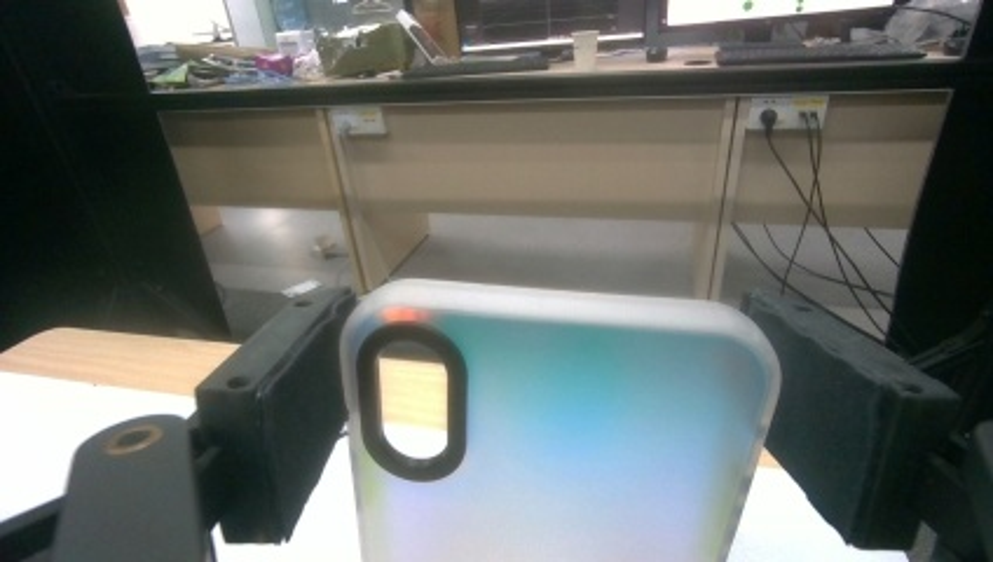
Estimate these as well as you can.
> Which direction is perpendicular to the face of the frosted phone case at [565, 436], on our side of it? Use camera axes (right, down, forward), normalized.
[-0.04, 0.34, -0.94]
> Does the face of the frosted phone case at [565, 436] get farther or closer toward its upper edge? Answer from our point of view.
closer
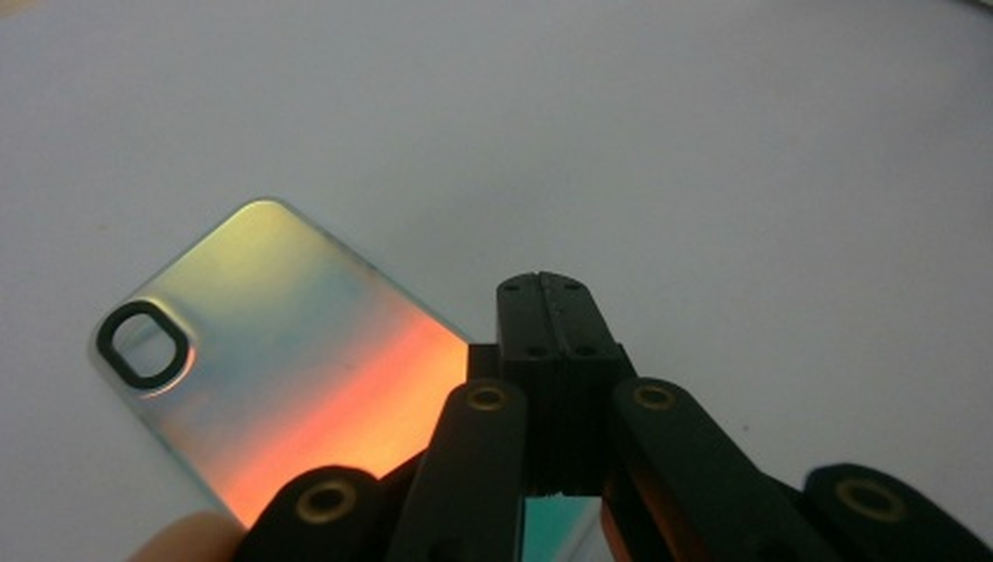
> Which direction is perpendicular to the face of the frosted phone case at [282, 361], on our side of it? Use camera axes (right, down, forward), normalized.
[0.00, -0.52, -0.85]
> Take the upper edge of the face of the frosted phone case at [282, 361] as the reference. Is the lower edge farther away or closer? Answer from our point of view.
closer
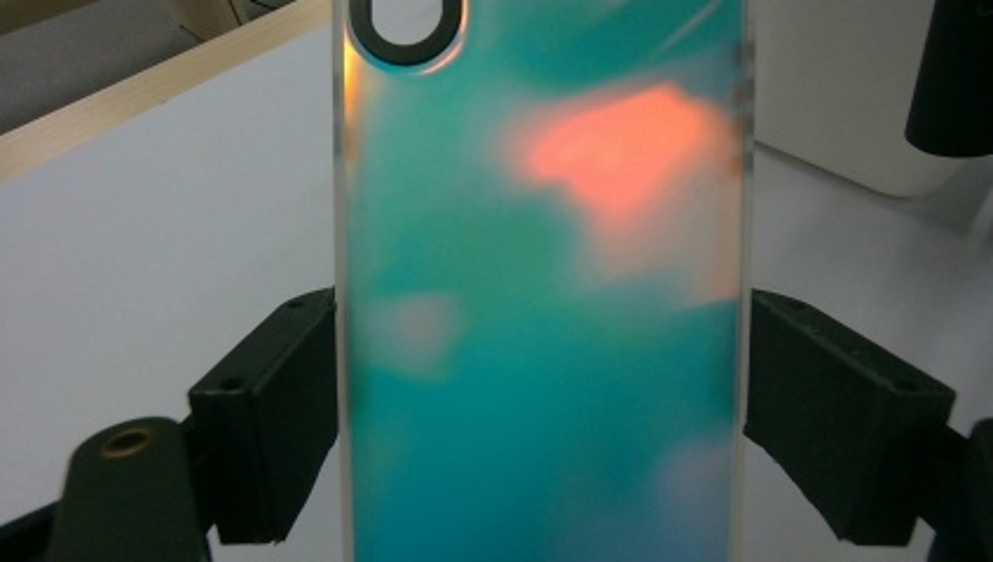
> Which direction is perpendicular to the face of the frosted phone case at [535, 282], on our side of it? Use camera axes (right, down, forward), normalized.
[-0.02, 0.04, -1.00]
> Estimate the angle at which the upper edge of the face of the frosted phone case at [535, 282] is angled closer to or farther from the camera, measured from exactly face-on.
2 degrees closer to the camera
